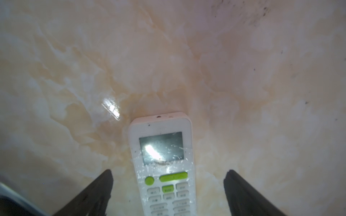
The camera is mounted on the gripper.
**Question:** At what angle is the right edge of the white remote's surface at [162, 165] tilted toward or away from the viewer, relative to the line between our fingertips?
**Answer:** away from the viewer by 5°

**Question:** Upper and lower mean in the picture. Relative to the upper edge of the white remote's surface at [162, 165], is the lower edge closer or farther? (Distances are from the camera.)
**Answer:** farther

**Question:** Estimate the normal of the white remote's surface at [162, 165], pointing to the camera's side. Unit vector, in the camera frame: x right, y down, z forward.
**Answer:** [0.13, 0.27, -0.96]

